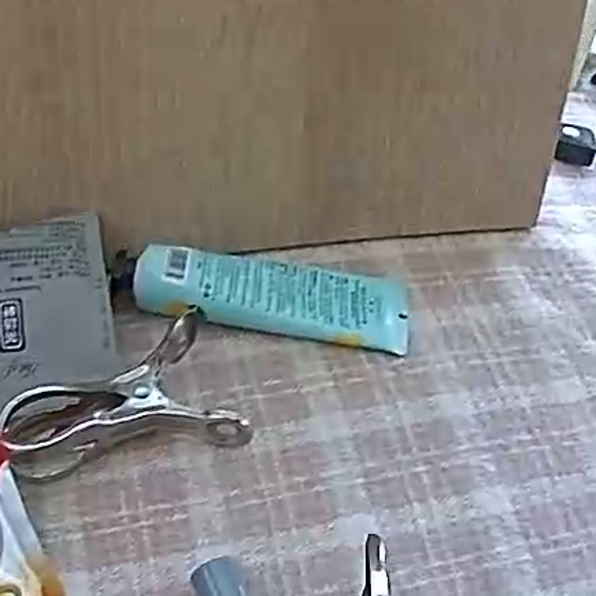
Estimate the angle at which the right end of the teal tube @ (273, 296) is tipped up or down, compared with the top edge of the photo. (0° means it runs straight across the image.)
Down by 9°
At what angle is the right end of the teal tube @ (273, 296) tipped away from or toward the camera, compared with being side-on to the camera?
Away by 12°
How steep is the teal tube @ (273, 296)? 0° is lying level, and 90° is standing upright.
11°
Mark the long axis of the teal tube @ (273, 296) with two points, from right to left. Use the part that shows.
(414, 320) and (132, 274)
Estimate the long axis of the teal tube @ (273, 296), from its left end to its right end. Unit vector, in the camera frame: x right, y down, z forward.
x=0.96, y=0.16, z=0.24
